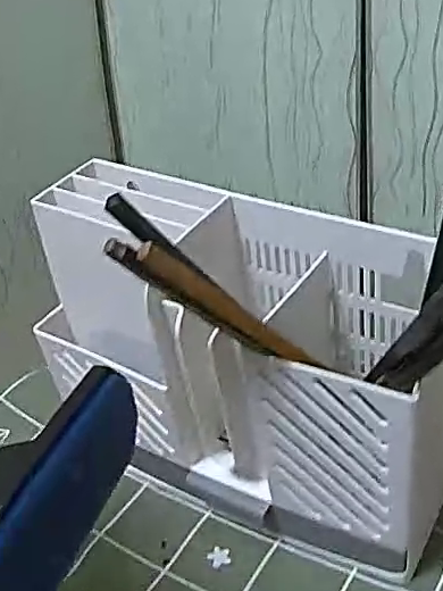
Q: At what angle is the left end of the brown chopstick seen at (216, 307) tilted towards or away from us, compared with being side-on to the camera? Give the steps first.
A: Ends: left (112, 236); right (323, 374)
Axis, right to left (right, down, forward): [-0.68, -0.45, -0.57]
Result: 37° towards
